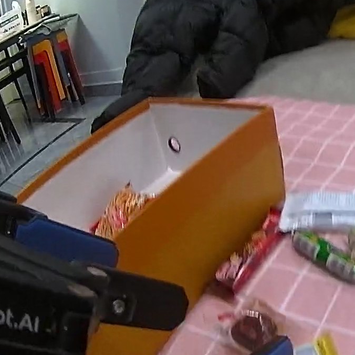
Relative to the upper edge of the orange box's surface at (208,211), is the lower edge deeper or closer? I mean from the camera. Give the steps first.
Normal (right, down, forward): x=0.67, y=0.12, z=-0.73
Result: deeper
